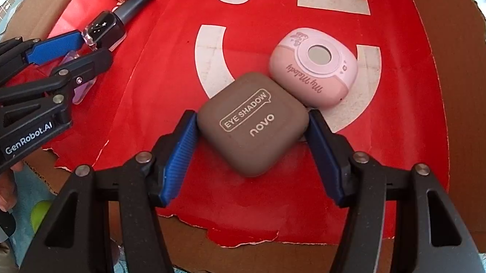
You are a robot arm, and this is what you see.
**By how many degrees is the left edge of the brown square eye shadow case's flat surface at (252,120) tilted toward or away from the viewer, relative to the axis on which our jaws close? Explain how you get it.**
Normal (right, down, forward): (-0.07, -0.33, -0.94)
Line between the fingertips: (1.00, 0.01, -0.03)
Result: 3° away

